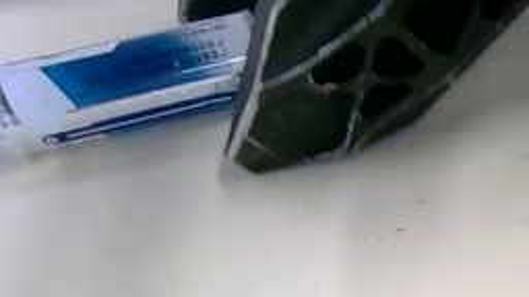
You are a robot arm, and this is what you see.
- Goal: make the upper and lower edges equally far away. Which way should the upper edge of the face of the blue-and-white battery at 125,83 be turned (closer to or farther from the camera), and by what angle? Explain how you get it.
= Normal (right, down, forward): [-0.24, 0.20, -0.95]
Result: Turn it 10 degrees farther from the camera
